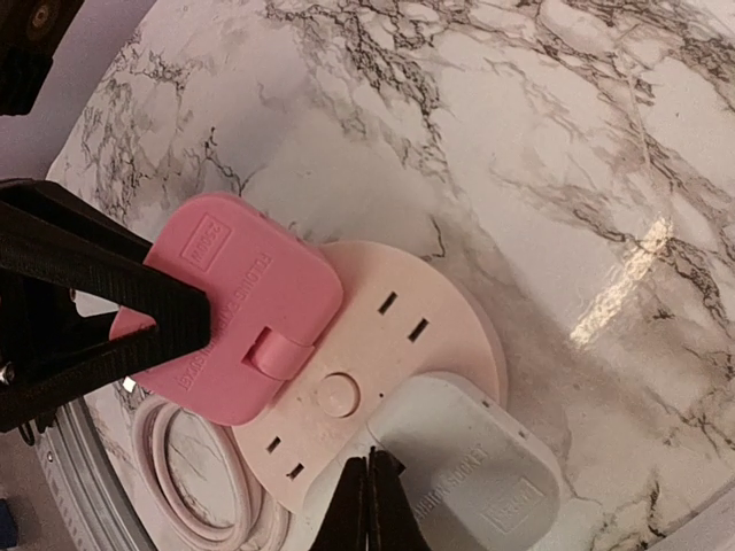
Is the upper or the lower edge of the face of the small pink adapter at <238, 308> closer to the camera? the upper edge
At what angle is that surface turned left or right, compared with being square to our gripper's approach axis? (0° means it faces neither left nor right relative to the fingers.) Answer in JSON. {"direction": "right", "degrees": 14}
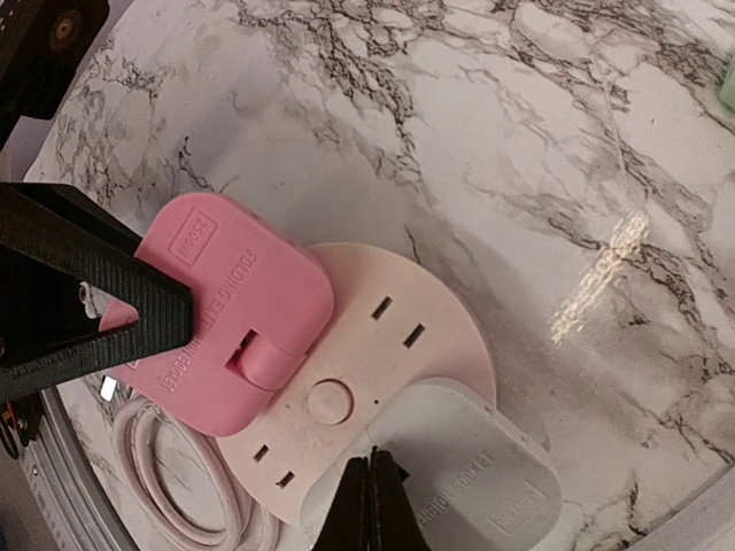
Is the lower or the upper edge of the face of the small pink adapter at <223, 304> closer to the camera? the upper edge
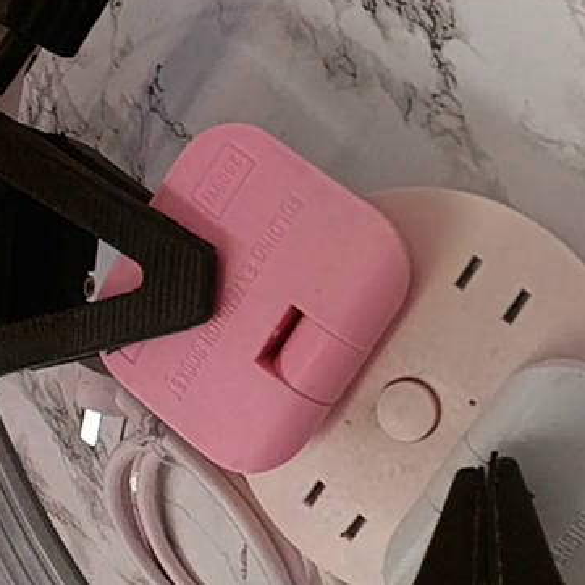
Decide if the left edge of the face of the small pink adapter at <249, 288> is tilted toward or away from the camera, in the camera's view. away
